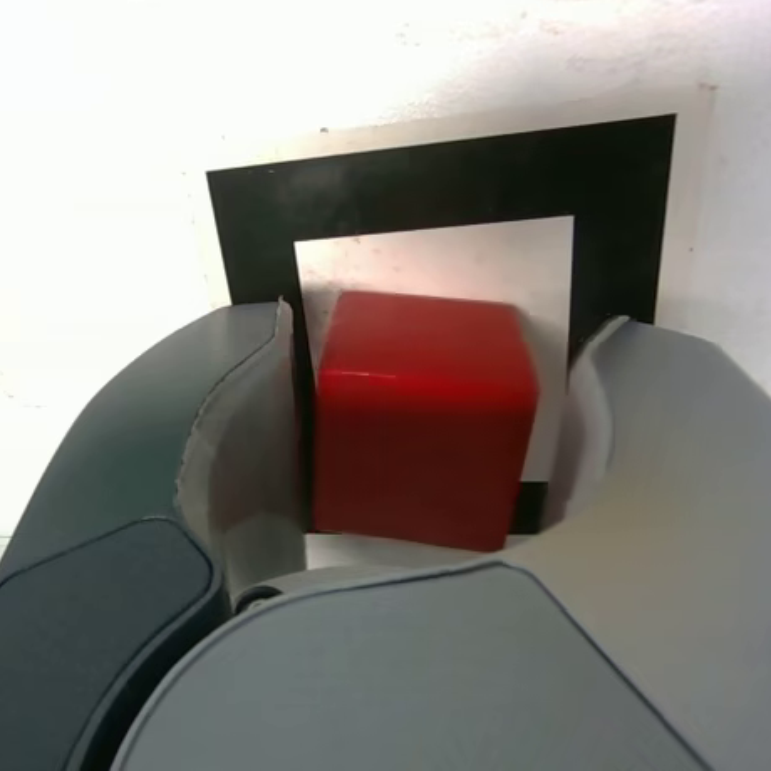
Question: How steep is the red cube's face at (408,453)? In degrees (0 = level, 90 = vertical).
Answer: 1°

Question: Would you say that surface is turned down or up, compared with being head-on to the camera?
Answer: Down

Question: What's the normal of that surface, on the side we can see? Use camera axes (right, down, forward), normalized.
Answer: [-0.07, 0.48, -0.87]

